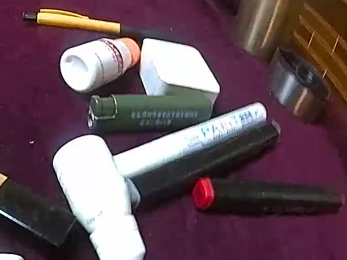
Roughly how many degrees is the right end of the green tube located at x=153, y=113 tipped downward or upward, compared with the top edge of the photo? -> Up by 6 degrees.
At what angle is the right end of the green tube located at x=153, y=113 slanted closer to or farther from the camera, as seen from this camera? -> Farther by 28 degrees.
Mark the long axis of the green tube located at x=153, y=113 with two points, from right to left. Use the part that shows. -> x=216, y=107 and x=88, y=121
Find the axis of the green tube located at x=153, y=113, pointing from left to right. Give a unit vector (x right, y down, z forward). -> (0.85, -0.12, 0.51)
